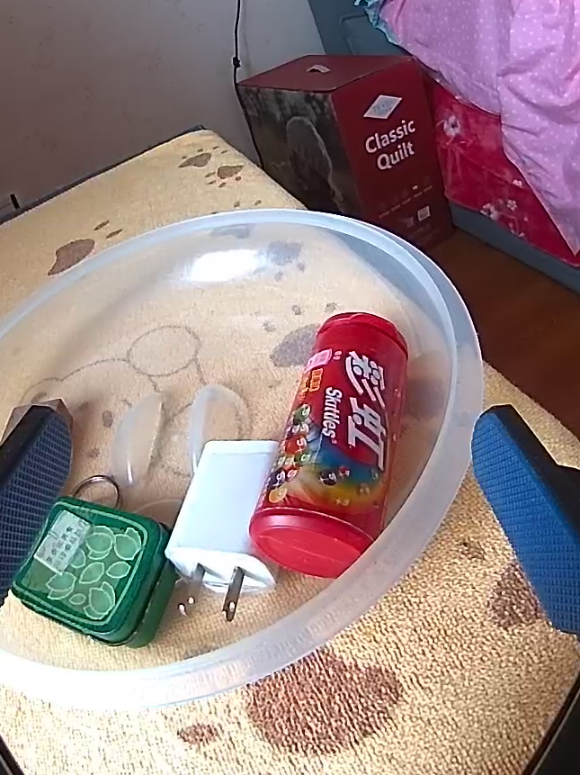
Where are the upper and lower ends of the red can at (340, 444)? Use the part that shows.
(367, 312) and (309, 575)
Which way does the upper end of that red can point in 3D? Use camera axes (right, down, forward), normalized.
[0.23, -0.71, 0.67]
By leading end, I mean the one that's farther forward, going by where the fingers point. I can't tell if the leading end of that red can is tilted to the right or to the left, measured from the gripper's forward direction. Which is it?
Right
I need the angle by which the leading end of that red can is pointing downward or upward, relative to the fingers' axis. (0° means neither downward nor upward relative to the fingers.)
Up by 19°
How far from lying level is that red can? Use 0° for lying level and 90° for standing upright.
3°
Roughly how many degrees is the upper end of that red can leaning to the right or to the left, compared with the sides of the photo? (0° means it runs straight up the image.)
Right by 12°
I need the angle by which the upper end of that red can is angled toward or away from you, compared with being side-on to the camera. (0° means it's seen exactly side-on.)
Away by 40°
